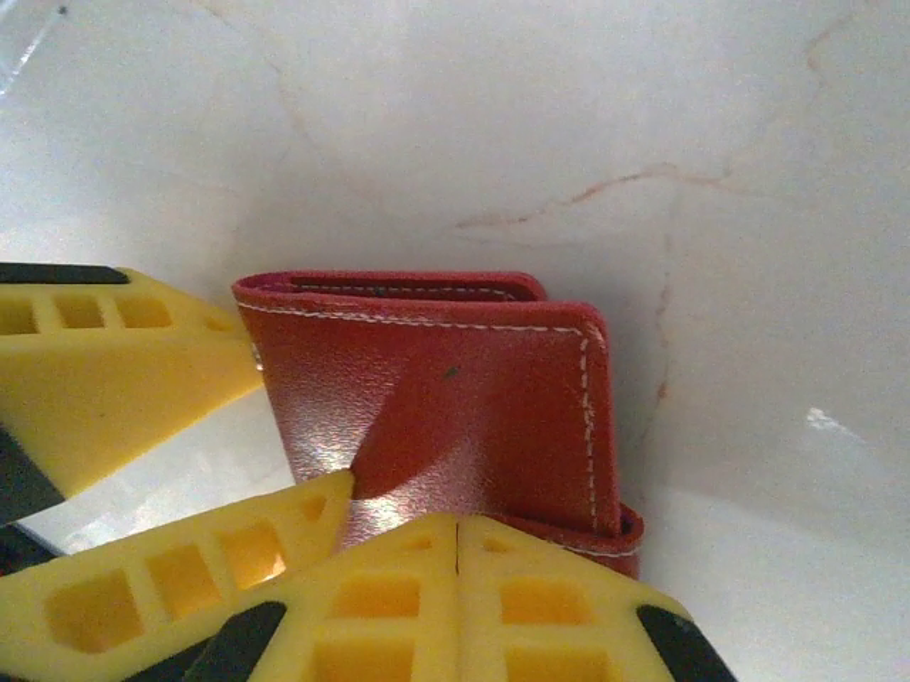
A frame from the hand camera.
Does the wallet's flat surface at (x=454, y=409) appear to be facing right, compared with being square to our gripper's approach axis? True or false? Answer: false
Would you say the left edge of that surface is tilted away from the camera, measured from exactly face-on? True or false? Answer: true
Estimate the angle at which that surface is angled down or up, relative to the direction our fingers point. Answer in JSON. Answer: {"direction": "none", "degrees": 0}
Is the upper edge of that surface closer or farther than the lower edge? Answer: closer
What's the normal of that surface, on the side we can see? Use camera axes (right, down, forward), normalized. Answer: [-0.51, 0.39, -0.77]
